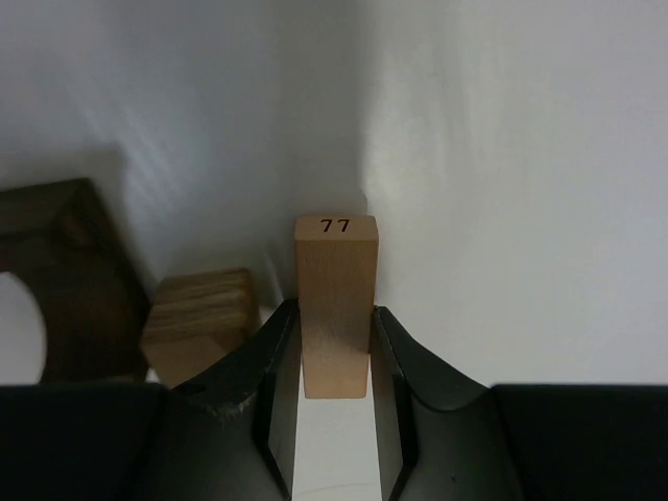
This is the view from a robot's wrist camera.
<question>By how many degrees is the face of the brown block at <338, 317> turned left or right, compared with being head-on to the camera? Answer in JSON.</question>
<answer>{"direction": "right", "degrees": 1}</answer>
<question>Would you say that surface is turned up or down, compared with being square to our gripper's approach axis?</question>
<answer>Up</answer>
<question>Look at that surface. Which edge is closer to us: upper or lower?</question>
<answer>The upper edge</answer>
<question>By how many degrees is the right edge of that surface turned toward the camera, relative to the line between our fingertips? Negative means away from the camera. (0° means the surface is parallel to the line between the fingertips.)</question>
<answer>-1</answer>
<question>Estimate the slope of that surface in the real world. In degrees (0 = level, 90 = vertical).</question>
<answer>8°</answer>
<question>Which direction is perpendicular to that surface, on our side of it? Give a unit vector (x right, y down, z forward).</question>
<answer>[0.00, 0.54, -0.84]</answer>
